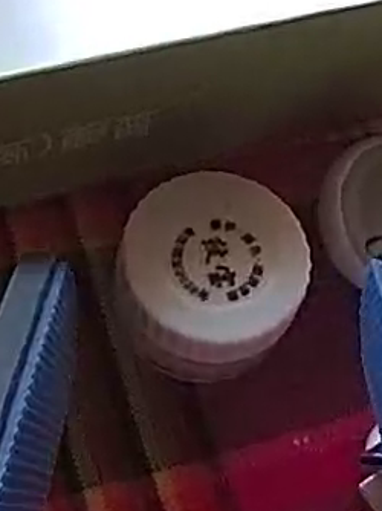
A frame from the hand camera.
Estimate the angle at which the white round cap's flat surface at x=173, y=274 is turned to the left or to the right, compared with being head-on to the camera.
Right by 7 deg

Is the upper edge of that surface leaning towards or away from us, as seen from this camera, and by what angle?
Away by 22 deg

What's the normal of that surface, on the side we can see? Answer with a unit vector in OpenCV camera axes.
[0.13, -0.39, -0.91]

